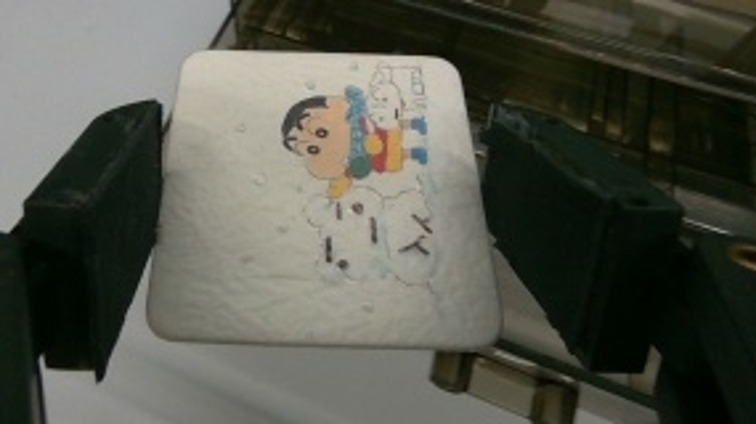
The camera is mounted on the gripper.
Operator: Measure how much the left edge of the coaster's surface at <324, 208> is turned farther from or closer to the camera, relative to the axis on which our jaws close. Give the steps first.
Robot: Normal (right, down, forward): [0.16, -0.26, -0.95]
Line between the fingertips: [0.98, -0.01, 0.18]
Result: 0°
